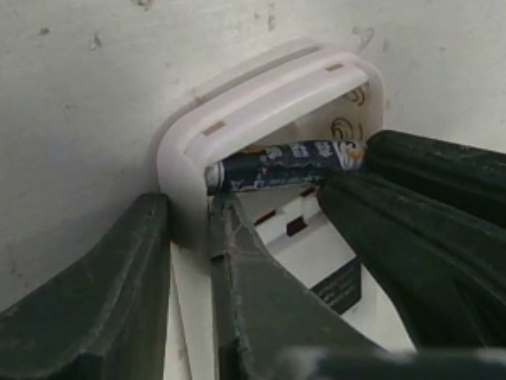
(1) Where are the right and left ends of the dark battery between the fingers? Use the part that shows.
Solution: <365, 150> and <205, 178>
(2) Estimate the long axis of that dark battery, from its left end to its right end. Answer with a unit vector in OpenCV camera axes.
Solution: (0.81, -0.16, 0.57)
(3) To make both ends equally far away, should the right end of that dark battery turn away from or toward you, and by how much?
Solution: turn it 38° toward me
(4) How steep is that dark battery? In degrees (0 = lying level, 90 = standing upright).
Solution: 6°
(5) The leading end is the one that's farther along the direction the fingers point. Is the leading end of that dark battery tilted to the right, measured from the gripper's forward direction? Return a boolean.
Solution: true
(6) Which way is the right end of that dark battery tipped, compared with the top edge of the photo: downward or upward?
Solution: up
